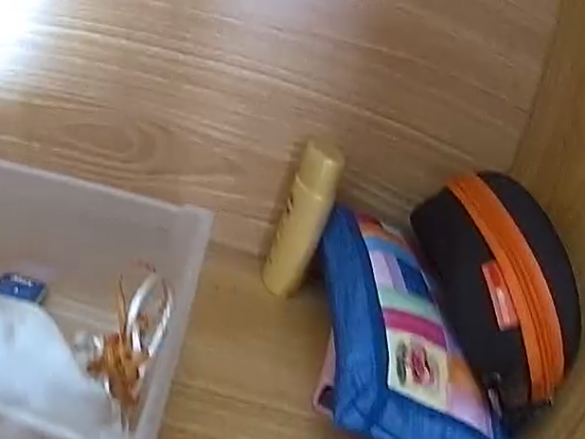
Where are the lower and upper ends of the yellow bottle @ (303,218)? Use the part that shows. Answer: (274,294) and (329,142)
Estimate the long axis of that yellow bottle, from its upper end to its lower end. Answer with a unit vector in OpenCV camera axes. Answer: (-0.33, 0.86, 0.39)
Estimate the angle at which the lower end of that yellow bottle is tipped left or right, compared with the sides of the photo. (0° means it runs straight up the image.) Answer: Left by 20 deg.
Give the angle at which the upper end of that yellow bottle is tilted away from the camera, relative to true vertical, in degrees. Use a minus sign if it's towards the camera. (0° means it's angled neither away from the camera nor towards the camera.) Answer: -2
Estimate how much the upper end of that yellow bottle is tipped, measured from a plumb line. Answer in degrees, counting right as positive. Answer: 0
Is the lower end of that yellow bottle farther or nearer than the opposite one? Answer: Farther.
